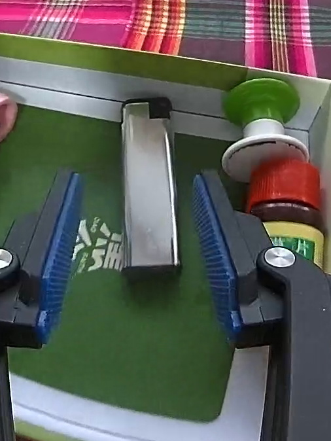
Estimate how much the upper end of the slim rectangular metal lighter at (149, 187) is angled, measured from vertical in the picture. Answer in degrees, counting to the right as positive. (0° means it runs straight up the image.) -1
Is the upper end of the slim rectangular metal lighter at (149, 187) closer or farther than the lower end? farther
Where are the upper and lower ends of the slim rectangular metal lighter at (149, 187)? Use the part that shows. (147, 97) and (150, 278)
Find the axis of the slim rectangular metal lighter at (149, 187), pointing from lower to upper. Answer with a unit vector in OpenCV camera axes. x=-0.04, y=-0.94, z=0.35
